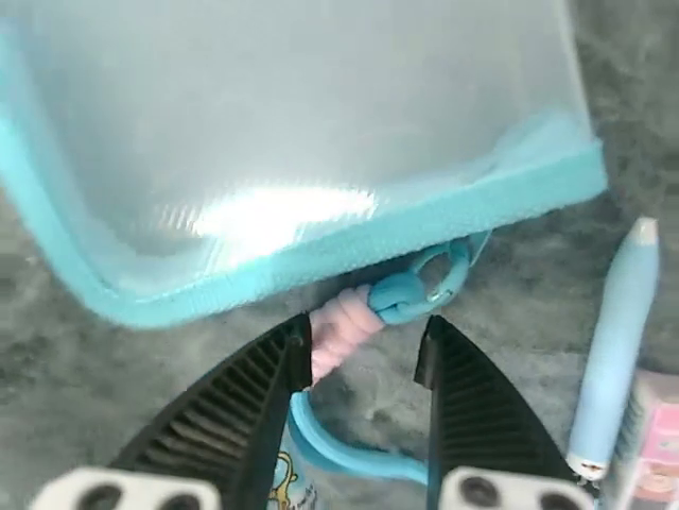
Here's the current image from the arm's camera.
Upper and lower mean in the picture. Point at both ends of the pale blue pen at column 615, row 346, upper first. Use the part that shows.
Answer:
column 645, row 217 and column 583, row 477
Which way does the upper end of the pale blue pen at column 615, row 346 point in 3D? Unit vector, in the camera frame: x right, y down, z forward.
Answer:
(0.05, -0.96, -0.28)
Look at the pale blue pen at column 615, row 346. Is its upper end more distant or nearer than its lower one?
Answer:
Nearer.
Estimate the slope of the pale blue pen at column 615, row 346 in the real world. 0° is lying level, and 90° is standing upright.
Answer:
2 deg.
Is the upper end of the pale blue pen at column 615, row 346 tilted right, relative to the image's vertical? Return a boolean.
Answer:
True
